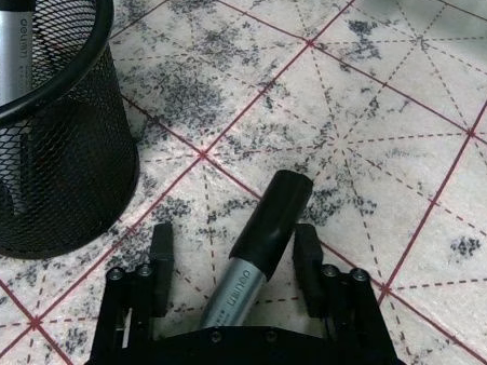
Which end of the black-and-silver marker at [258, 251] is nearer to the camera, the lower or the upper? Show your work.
Ends: upper [298, 173]; lower [214, 336]
Axis, lower to upper (right, down, forward): x=0.47, y=-0.78, z=0.41
Result: the lower end
